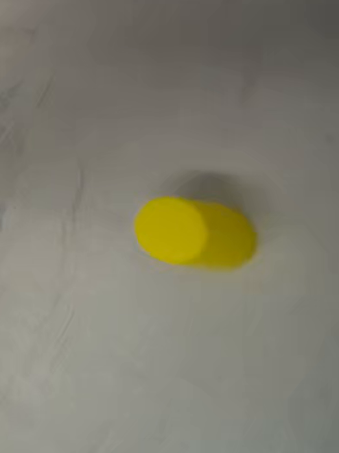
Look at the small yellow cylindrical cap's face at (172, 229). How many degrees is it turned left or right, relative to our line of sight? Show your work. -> Normal (right, down, forward): (-0.54, -0.09, -0.83)
Result: left by 33 deg
